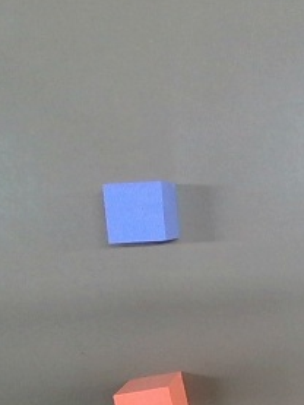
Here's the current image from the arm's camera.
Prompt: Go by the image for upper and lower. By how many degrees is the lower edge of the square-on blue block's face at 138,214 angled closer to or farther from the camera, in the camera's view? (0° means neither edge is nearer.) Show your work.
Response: Normal (right, down, forward): (-0.26, 0.00, -0.97)
Result: 1° farther

